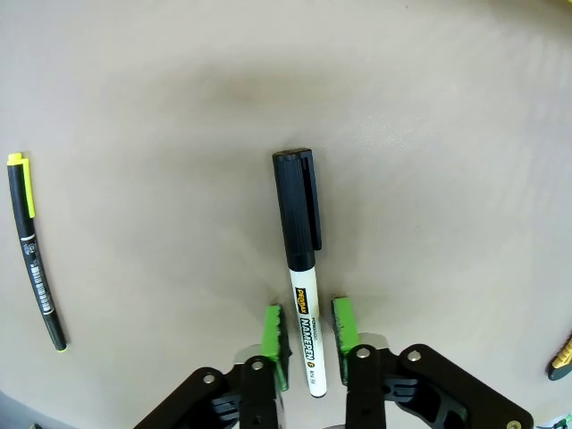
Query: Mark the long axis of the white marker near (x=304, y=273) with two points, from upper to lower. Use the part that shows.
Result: (x=291, y=149) and (x=316, y=397)
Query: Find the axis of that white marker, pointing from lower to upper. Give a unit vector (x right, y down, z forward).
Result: (-0.11, -0.94, -0.32)
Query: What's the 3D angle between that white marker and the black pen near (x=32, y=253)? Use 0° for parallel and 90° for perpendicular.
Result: 11°
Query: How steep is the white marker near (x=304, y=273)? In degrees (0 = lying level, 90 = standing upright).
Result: 0°
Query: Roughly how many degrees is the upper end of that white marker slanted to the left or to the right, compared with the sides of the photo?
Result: 6° left
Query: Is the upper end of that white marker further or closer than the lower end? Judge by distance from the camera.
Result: Closer
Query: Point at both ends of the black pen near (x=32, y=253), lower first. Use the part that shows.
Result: (x=62, y=351) and (x=16, y=153)
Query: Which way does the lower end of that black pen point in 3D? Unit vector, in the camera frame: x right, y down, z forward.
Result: (-0.08, 0.94, 0.33)
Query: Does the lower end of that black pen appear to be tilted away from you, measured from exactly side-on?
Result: Yes
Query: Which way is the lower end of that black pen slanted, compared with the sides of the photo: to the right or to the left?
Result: Right
